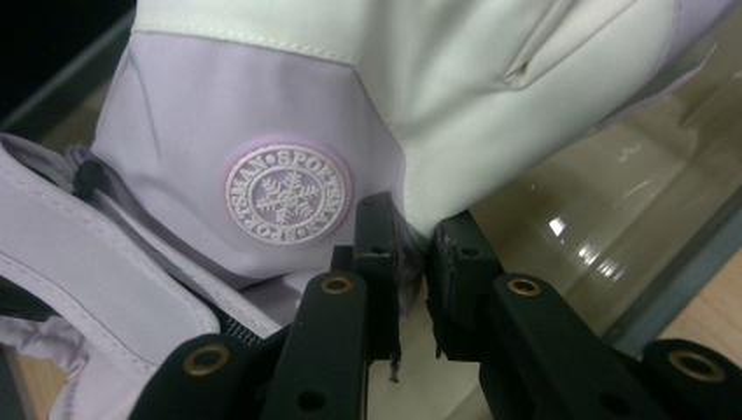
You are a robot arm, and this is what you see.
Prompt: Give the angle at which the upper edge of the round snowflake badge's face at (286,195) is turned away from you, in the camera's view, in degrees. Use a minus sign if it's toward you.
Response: -23

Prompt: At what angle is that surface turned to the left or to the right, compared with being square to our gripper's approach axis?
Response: 10 deg right

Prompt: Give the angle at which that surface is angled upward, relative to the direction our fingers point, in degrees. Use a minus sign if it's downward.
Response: -7

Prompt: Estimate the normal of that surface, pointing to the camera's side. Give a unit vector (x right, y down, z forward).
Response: (0.18, 0.42, -0.89)

